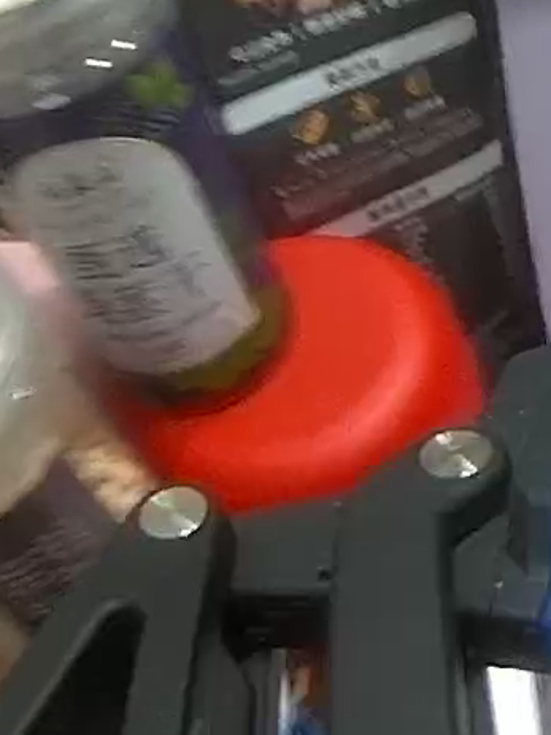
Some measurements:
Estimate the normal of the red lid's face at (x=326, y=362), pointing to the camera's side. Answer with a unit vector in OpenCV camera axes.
(-0.28, -0.59, -0.76)
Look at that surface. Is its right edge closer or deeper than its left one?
closer
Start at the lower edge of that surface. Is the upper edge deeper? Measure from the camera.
yes
